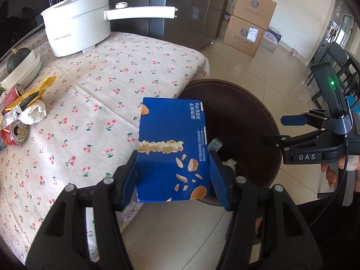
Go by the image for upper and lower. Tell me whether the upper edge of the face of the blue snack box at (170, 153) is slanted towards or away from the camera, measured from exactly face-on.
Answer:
away from the camera
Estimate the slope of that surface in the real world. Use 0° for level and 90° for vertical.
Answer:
12 deg
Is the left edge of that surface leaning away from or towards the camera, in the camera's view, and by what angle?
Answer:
towards the camera by 5 deg
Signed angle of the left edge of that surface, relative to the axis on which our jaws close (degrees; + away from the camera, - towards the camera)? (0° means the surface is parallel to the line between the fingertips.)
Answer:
-6
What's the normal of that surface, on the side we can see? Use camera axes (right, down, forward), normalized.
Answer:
x=0.15, y=-0.31, z=-0.94
